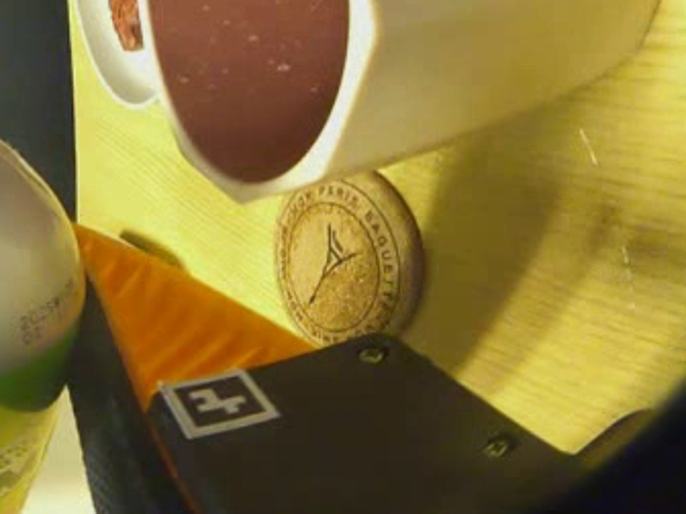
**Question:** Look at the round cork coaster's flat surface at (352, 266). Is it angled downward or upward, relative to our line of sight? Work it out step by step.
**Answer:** Normal (right, down, forward): x=-0.77, y=0.28, z=-0.58
Result: Downward

